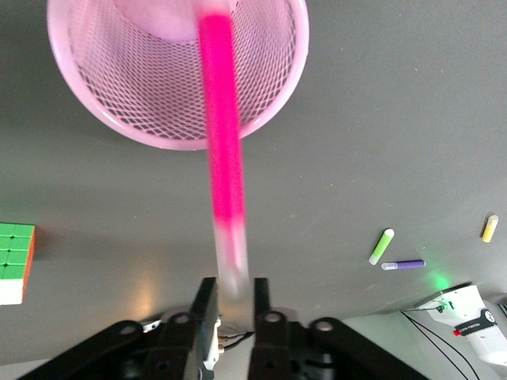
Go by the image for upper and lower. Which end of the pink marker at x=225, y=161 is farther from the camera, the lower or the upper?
the lower end
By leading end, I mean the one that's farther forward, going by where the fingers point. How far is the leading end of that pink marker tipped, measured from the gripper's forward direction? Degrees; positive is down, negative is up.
73
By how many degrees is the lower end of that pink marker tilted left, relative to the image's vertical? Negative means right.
-4
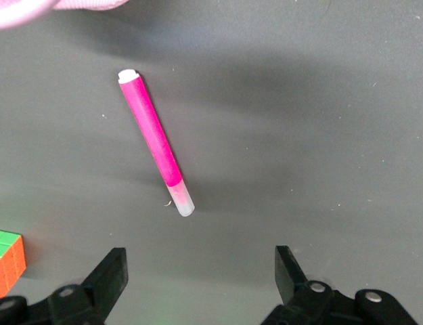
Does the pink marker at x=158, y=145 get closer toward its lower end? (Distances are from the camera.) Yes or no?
no
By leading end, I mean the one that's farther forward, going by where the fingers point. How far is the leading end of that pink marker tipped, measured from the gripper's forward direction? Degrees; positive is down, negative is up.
63
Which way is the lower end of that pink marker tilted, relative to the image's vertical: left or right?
right
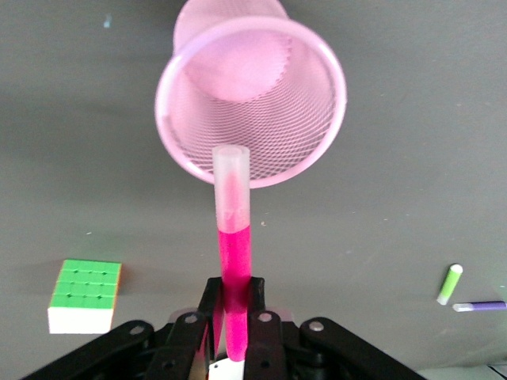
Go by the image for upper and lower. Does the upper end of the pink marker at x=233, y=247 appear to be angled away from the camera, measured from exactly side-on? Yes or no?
no
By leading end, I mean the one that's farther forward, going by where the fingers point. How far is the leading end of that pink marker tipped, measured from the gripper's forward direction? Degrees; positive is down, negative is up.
66
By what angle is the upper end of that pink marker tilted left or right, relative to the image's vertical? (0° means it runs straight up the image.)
left by 2°
